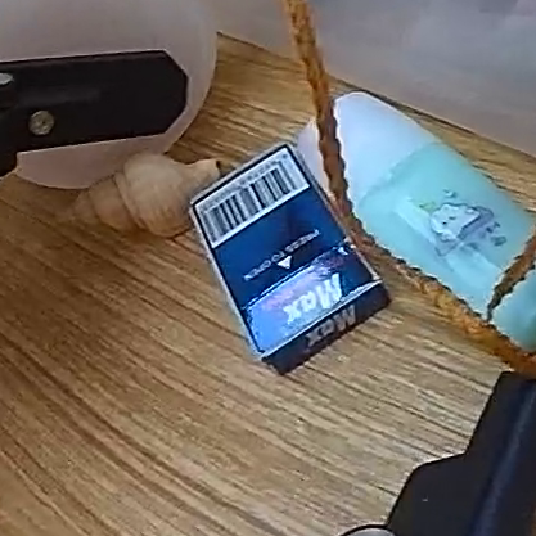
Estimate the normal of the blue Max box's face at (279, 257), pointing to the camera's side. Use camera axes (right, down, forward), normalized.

[-0.41, -0.54, -0.73]

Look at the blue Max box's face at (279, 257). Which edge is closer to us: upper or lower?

Lower.

